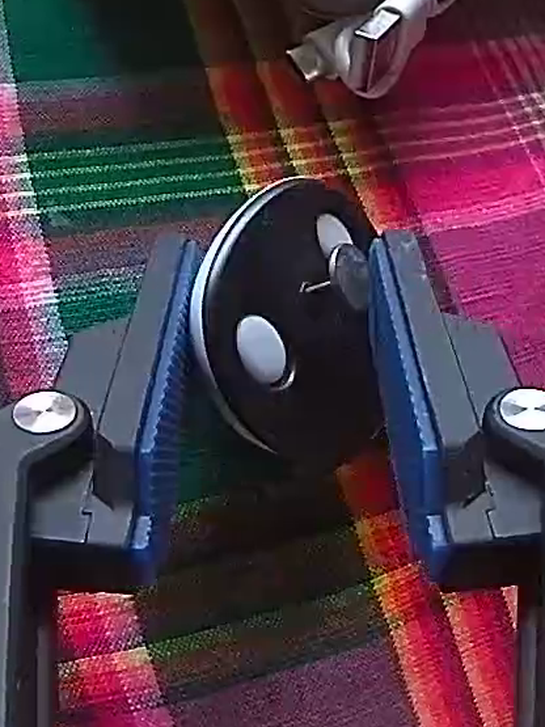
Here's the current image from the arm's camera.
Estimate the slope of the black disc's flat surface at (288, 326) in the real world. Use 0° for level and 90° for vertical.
20°
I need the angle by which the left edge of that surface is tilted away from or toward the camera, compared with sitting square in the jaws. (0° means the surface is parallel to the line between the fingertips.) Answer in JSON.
{"direction": "toward", "degrees": 32}
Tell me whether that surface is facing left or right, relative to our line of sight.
right
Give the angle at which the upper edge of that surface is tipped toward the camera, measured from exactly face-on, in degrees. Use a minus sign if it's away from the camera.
-4
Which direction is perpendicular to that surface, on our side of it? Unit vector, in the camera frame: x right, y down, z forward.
x=0.53, y=-0.02, z=-0.85
